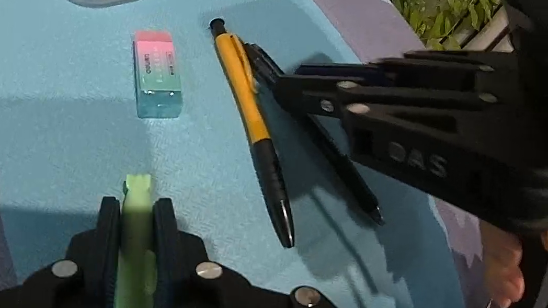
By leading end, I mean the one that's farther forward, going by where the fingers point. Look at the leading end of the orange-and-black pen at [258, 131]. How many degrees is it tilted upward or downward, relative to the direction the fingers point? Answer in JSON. {"direction": "up", "degrees": 49}
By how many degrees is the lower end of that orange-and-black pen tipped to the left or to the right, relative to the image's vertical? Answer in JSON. {"direction": "right", "degrees": 17}
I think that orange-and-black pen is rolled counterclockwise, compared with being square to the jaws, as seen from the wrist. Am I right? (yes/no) yes
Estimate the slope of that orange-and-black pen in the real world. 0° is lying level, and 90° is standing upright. 0°
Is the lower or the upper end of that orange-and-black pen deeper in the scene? upper
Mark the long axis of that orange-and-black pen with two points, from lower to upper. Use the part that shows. [288, 248] and [217, 18]
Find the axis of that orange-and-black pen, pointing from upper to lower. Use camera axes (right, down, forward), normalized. [0.29, 0.92, -0.27]
